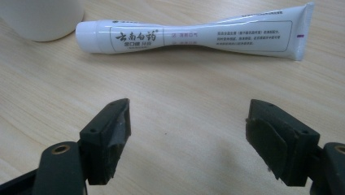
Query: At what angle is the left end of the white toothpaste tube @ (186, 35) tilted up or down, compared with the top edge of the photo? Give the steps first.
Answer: Ends: left (75, 37); right (308, 35)
Result: 0°.
